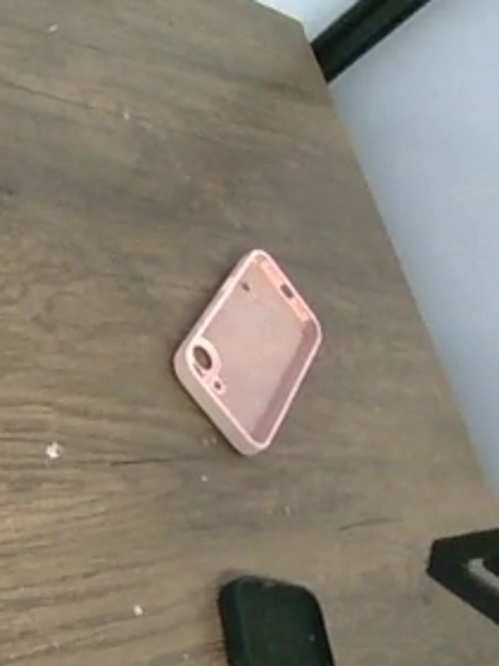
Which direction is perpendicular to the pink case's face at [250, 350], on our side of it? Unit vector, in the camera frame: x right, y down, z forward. [0.73, -0.46, -0.50]
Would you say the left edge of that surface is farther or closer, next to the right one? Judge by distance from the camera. closer
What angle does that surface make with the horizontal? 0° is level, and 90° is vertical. 2°
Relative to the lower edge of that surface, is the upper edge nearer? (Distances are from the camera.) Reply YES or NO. NO
